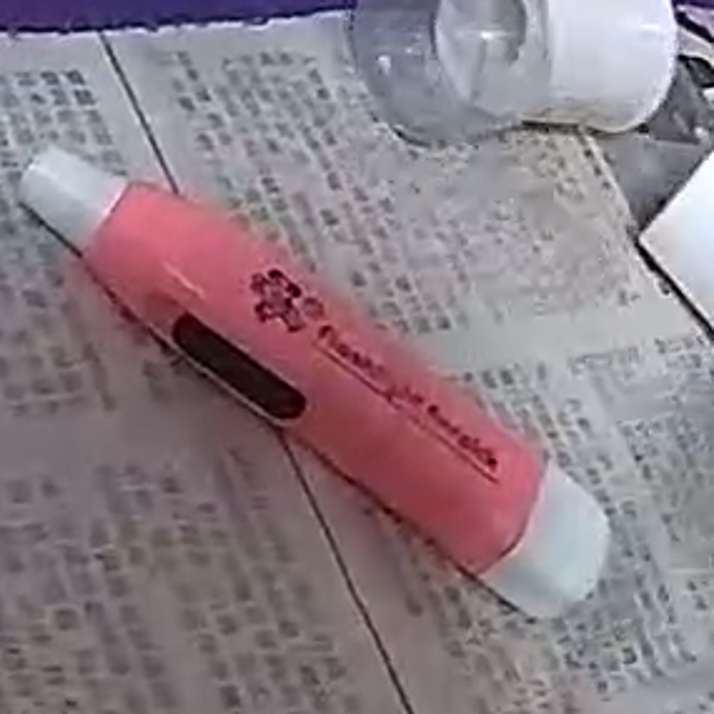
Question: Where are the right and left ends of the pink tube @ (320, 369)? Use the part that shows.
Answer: (594, 590) and (32, 161)

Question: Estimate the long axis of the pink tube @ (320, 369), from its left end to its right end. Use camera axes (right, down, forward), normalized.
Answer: [0.80, 0.58, 0.17]

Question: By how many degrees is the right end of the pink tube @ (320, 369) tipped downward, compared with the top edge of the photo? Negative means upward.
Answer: 37

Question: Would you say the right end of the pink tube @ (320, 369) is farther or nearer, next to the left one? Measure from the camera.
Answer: Farther.

